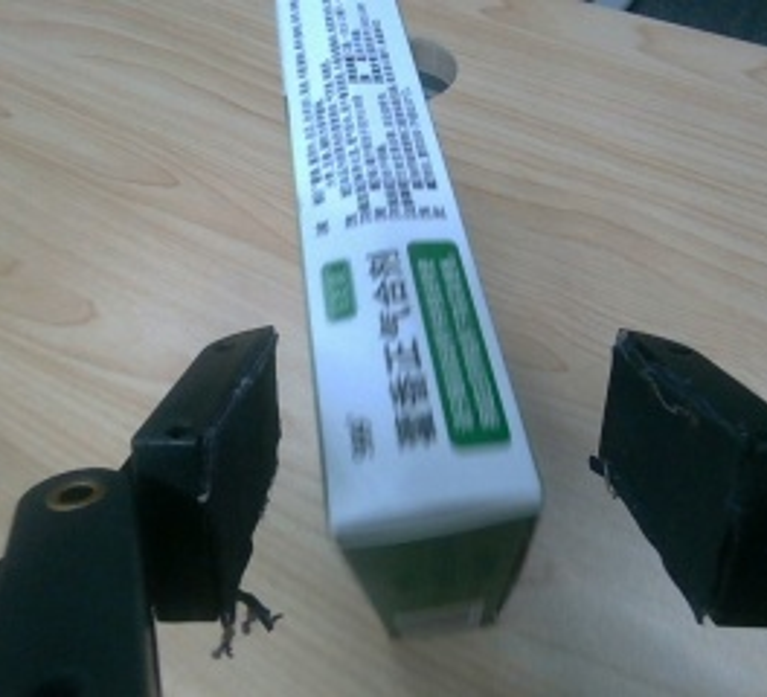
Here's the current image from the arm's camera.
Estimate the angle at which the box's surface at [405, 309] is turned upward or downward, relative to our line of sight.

36° up.

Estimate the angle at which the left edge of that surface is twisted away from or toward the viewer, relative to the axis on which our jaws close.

6° away.

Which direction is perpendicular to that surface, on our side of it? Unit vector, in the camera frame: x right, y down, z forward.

(-0.10, -0.53, -0.84)

